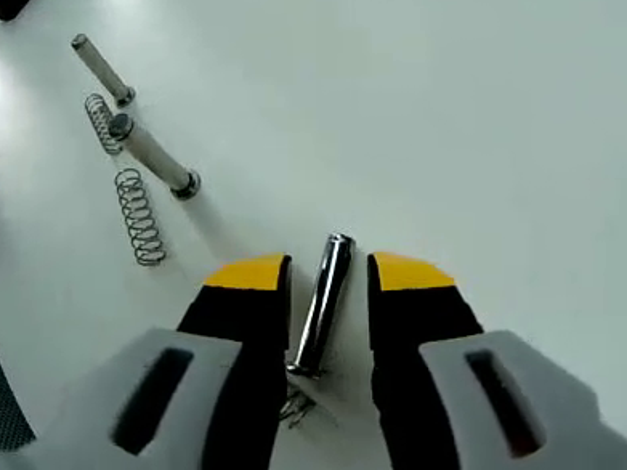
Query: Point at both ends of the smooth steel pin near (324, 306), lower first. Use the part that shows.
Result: (304, 376) and (343, 234)
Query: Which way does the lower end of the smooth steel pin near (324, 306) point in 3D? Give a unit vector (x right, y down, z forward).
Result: (-0.26, 0.94, -0.21)
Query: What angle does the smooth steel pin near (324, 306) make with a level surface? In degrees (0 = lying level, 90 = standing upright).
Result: 1 degree
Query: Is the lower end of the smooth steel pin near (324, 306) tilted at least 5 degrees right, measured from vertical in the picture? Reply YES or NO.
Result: NO
